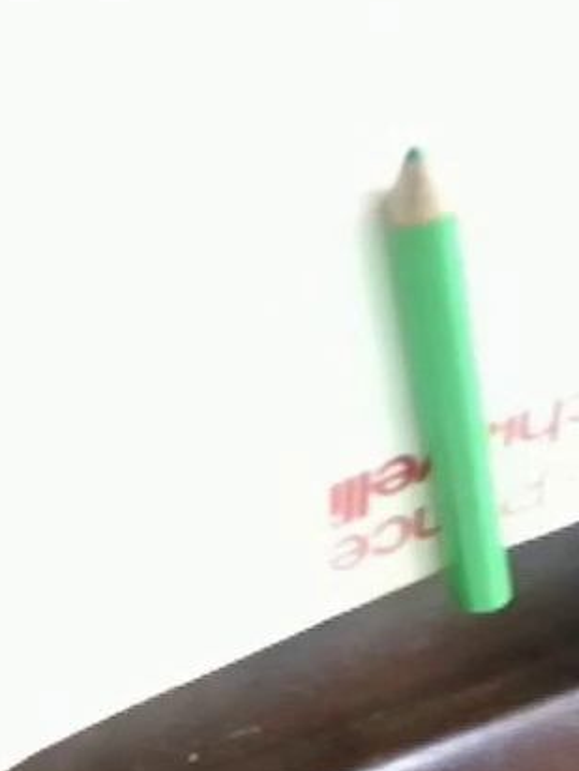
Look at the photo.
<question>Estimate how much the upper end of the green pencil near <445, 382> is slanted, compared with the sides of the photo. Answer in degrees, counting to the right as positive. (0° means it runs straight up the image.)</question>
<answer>-10</answer>
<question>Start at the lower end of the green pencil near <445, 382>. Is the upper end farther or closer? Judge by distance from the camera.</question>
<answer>Closer.</answer>
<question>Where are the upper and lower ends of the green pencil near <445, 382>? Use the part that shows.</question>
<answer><406, 151> and <484, 611></answer>
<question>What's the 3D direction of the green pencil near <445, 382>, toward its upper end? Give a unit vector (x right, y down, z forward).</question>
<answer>[-0.18, -0.76, -0.62]</answer>
